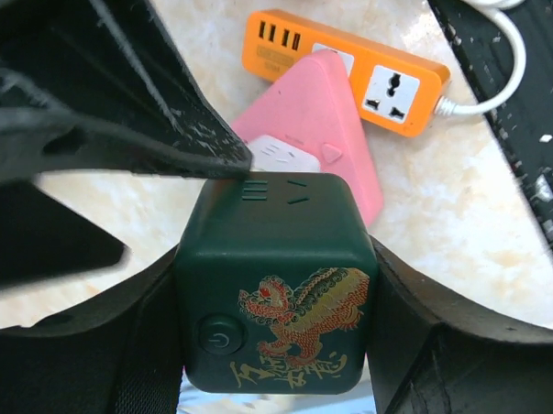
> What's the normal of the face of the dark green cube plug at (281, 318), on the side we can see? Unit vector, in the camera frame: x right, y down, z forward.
(-0.02, 0.40, -0.92)
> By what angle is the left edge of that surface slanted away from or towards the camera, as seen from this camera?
Away from the camera by 1 degree.
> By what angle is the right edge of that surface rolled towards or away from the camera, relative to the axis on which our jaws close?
Towards the camera by 1 degree.
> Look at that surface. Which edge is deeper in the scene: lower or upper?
The lower edge.
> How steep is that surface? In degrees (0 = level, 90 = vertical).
28 degrees.
